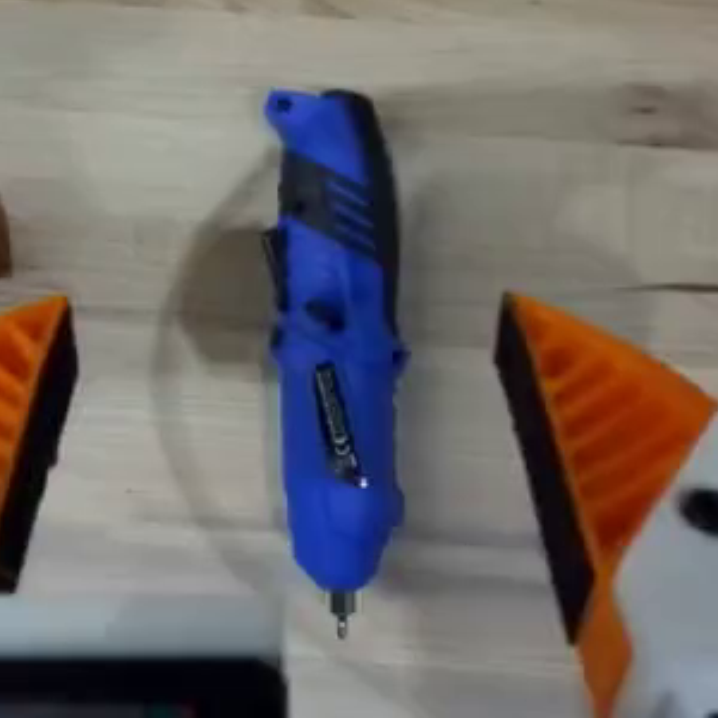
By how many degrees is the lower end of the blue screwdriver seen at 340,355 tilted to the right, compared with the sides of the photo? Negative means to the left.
1
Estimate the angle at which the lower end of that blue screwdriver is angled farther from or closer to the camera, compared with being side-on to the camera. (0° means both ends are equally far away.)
Farther from the camera by 7°
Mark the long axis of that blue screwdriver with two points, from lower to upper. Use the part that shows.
344,637 and 335,89
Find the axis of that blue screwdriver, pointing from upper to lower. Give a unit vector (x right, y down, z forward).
x=0.01, y=0.99, z=0.12
